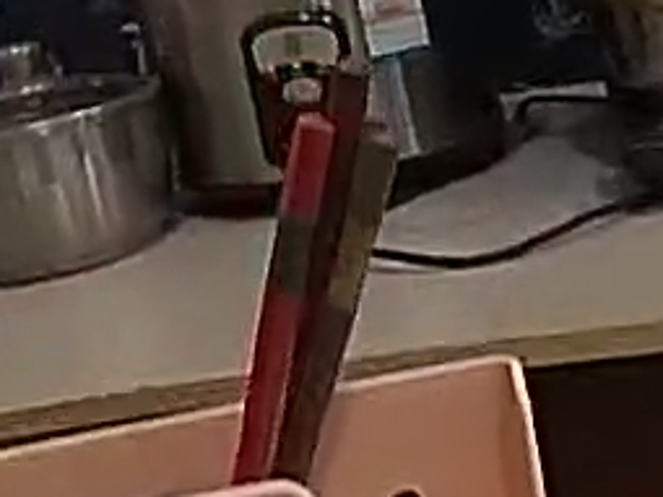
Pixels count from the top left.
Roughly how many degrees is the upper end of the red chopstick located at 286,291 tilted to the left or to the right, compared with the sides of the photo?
11 deg right
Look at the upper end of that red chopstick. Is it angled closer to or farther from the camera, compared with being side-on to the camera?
Closer
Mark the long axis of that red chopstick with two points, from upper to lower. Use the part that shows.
323,97 and 249,485
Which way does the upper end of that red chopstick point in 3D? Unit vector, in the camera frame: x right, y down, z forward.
[0.19, -0.94, -0.27]
